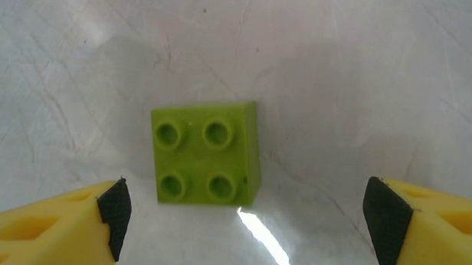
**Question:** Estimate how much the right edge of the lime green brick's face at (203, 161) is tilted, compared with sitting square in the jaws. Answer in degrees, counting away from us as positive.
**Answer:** -12

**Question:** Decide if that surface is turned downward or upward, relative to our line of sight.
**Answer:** down

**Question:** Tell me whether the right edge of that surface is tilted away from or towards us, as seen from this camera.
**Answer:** towards

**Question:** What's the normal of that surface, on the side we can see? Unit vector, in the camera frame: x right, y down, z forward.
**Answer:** (-0.24, 0.19, -0.95)

